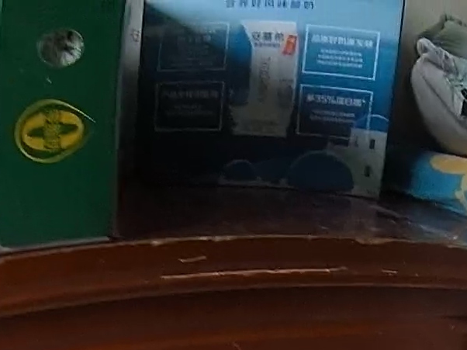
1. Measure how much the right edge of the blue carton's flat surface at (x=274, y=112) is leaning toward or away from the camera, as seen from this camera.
toward the camera by 6 degrees
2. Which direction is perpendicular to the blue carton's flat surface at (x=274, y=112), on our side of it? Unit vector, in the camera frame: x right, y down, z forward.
x=-0.17, y=0.08, z=-0.98
